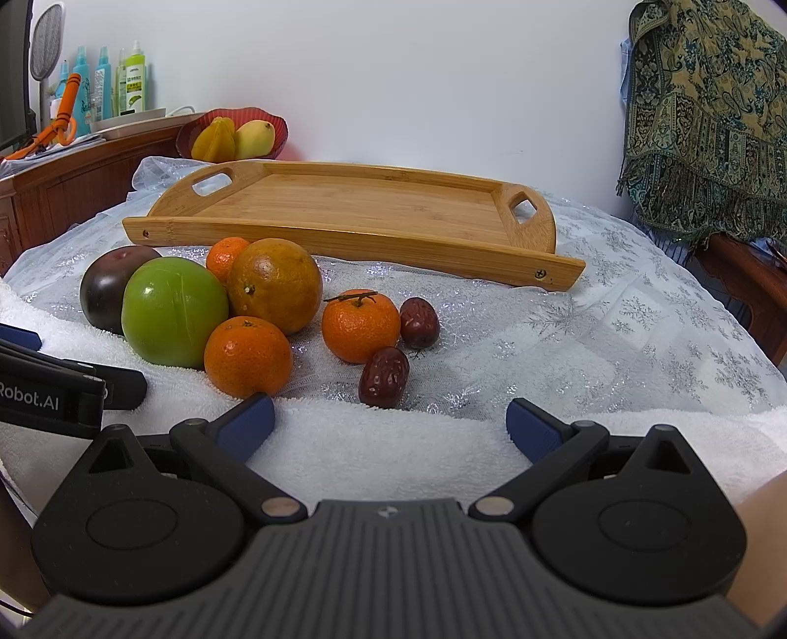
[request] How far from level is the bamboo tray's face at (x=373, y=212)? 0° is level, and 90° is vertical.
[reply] 4°
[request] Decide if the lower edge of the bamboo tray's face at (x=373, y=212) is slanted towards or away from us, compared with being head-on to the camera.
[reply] towards
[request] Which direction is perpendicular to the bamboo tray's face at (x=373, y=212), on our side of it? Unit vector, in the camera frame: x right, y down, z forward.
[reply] x=0.07, y=-0.84, z=-0.54
